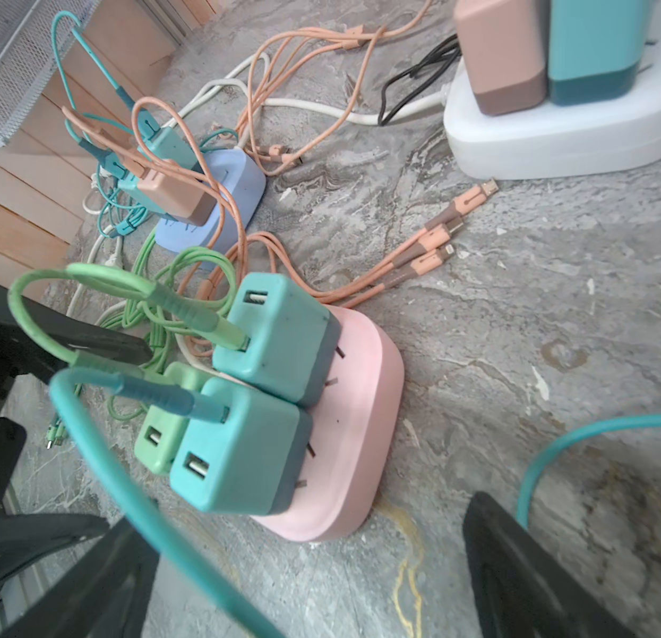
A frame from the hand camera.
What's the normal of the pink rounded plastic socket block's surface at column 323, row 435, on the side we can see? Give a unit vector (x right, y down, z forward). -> x=-0.51, y=-0.38, z=-0.77
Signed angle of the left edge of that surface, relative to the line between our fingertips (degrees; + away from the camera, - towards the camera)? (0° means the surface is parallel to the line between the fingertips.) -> 34
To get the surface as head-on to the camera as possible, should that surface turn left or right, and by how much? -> Turn it 32 degrees right.
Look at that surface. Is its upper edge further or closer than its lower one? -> Further.
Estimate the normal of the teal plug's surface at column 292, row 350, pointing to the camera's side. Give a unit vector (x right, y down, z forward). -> x=0.78, y=0.13, z=-0.62
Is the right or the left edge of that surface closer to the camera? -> Left.
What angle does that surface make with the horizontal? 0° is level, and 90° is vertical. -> 89 degrees.
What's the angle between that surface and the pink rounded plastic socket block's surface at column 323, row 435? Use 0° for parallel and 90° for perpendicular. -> 88 degrees.
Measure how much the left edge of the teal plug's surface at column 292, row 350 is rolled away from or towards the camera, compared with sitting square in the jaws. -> 46 degrees towards.
